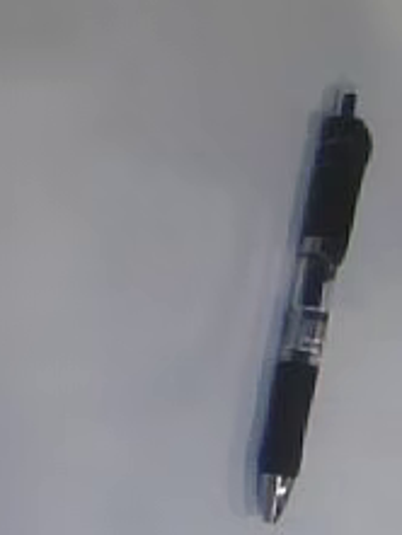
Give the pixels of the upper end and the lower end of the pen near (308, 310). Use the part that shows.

(353, 93) and (265, 519)

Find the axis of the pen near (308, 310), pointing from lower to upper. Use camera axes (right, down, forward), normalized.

[0.18, -0.97, 0.17]

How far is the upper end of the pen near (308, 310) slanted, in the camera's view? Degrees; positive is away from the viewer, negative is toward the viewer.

9

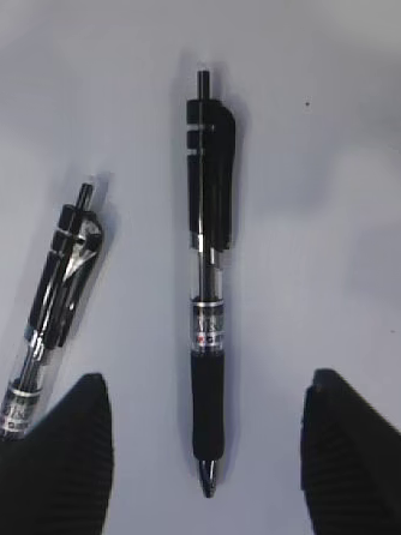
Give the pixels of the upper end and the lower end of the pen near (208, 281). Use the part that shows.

(211, 70) and (206, 497)

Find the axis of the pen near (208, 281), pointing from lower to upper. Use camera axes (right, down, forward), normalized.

[0.01, -0.99, -0.16]

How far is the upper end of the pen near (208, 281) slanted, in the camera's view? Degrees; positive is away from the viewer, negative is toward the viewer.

-12

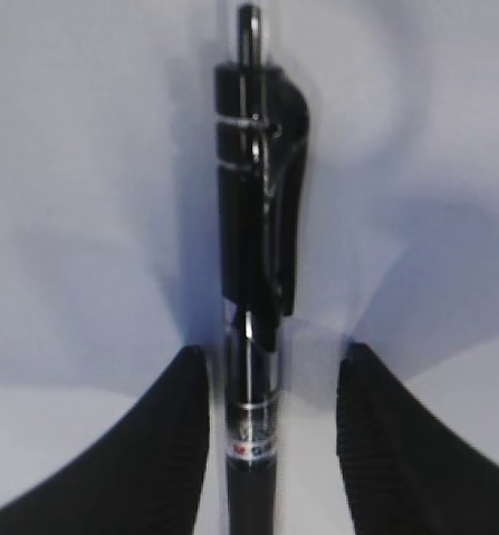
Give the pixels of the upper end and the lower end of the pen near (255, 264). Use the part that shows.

(260, 4) and (249, 534)

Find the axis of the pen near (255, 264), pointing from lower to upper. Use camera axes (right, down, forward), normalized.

[0.01, -0.91, -0.42]

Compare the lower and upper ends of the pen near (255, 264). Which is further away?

The lower end.

